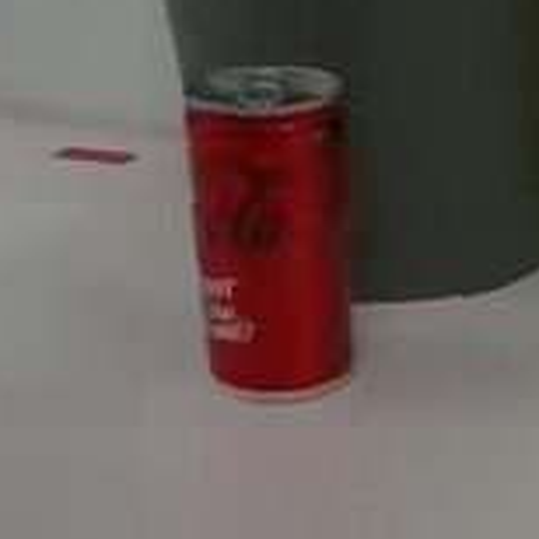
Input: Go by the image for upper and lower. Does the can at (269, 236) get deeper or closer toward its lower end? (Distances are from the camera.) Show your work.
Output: Ends: lower (286, 398); upper (252, 69)
Axis, upper to lower (right, down, forward): [0.09, 0.93, 0.37]
Result: deeper
